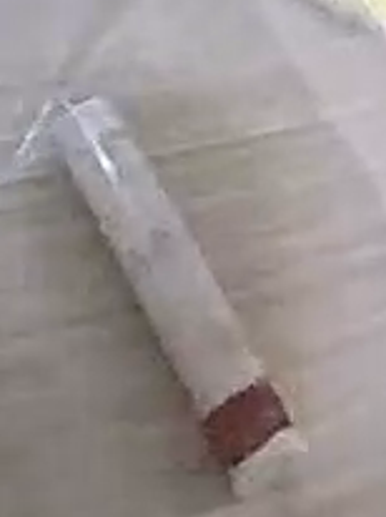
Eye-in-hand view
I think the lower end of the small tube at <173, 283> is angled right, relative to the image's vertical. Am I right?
yes
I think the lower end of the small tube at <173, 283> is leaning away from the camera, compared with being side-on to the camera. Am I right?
no
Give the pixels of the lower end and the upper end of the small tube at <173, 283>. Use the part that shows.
<274, 475> and <63, 95>
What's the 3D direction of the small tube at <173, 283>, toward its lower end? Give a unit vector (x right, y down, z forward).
x=0.49, y=0.79, z=-0.37
